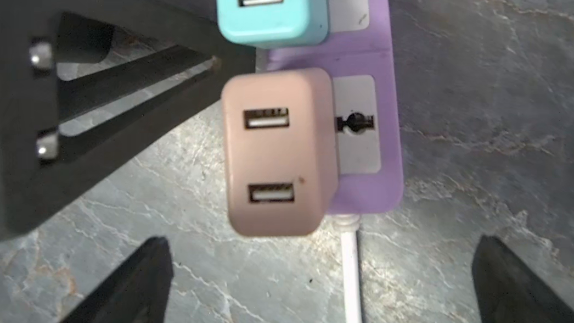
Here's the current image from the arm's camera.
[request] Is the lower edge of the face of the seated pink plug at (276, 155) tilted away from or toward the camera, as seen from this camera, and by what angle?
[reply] 12° away
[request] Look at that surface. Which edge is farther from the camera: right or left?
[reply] left
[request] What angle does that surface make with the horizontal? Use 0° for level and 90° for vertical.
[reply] 3°
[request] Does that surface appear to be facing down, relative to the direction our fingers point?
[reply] no
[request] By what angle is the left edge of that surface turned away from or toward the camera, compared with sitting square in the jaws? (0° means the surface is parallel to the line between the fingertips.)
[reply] 7° away
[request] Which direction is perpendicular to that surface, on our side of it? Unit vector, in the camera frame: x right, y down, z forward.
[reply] (-0.19, 0.22, -0.96)
